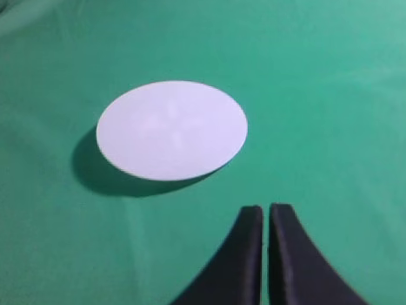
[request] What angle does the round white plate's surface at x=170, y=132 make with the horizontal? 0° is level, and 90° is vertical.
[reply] 7 deg
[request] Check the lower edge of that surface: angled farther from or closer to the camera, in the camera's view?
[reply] Closer to the camera
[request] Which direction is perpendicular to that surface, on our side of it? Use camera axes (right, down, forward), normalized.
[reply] (-0.04, -0.70, -0.71)
